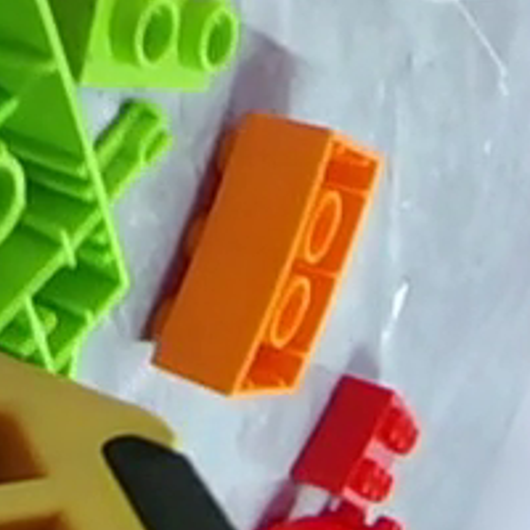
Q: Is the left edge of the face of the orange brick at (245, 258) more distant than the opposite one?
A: yes
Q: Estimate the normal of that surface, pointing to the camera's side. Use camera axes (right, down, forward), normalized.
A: [-0.40, -0.10, -0.91]
